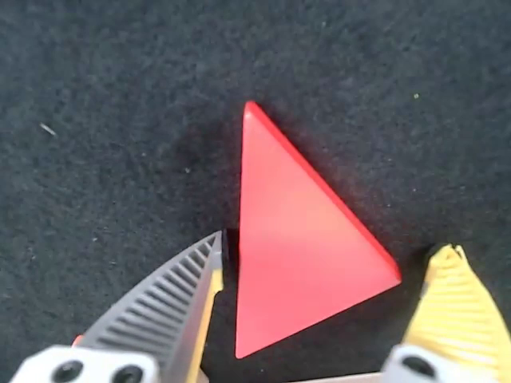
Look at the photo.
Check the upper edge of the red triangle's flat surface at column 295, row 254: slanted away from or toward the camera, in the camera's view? Toward.
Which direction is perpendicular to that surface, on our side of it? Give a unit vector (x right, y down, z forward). [-0.11, 0.49, -0.86]
